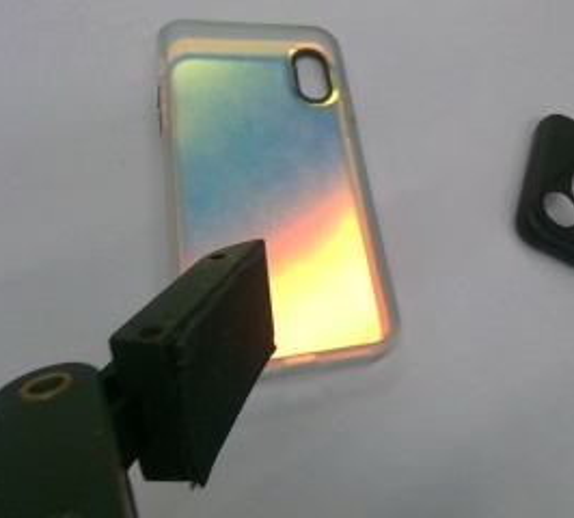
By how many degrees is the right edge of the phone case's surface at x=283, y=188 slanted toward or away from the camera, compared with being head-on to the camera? away by 4°
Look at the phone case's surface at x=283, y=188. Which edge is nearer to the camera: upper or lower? lower
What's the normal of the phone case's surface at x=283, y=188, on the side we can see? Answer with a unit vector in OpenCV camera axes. (0.05, -0.39, -0.92)
